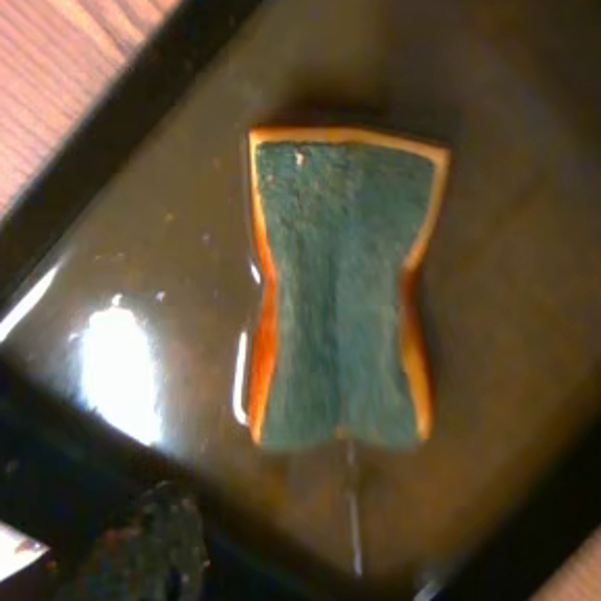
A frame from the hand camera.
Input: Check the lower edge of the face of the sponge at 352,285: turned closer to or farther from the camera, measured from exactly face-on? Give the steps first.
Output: Normal (right, down, forward): (-0.06, 0.29, -0.95)
Result: farther from the camera
